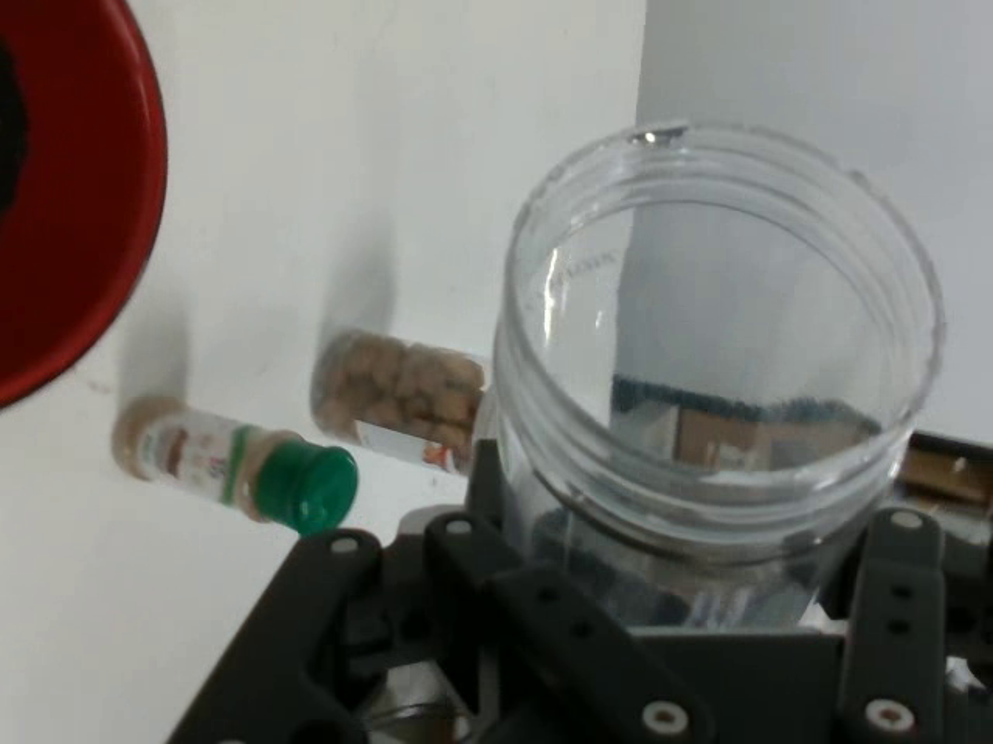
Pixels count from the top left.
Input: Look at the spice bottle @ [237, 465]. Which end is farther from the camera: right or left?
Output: left
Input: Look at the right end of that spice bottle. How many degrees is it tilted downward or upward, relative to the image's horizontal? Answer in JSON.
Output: {"direction": "down", "degrees": 18}
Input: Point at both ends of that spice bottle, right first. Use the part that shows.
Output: [351, 503] and [115, 424]
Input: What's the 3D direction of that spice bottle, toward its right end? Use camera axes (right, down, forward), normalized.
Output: (0.87, 0.21, -0.45)
